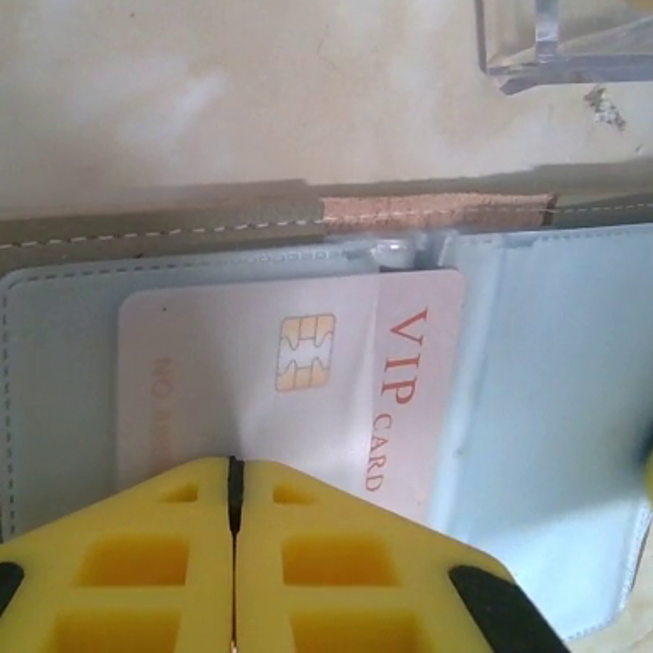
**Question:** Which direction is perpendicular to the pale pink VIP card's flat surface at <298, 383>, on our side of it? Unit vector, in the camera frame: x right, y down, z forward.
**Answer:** [0.49, 0.36, -0.79]

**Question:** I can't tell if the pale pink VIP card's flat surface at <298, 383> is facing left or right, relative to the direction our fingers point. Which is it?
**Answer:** Right

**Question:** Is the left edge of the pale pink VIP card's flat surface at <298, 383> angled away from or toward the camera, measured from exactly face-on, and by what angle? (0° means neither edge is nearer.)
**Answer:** 30° toward

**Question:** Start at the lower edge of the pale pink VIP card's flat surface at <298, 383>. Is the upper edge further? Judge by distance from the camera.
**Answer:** No

